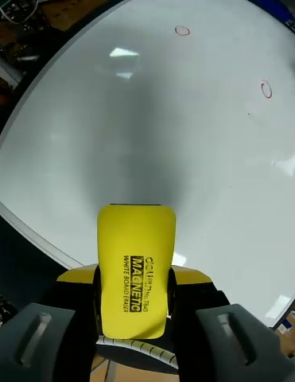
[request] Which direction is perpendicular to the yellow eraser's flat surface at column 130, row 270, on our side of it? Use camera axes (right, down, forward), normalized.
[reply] [0.09, -0.12, -0.99]
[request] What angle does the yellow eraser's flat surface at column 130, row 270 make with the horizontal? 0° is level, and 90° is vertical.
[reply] 8 deg
